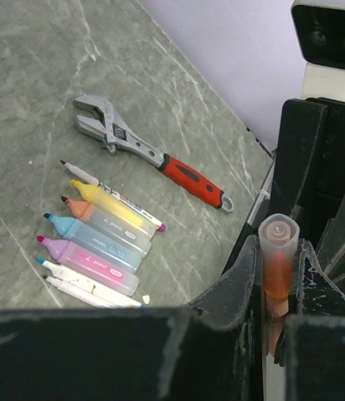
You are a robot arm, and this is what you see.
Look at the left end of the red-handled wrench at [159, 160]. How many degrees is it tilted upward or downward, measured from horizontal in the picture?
33° up

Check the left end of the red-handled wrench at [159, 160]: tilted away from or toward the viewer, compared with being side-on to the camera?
Toward

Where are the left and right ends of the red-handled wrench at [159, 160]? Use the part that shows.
[71, 103] and [234, 208]

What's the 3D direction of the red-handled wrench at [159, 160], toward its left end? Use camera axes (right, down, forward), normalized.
x=-0.79, y=-0.48, z=-0.37

